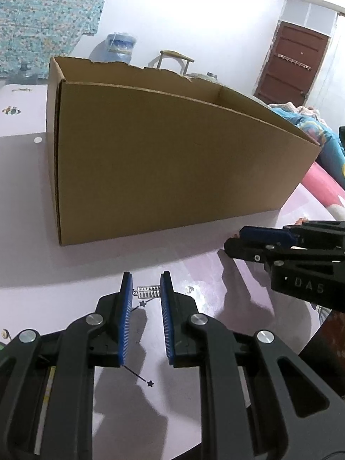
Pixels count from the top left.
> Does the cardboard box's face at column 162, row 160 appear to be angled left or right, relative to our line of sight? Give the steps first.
Normal (right, down, forward): [0.43, 0.75, -0.49]
Result: Right.
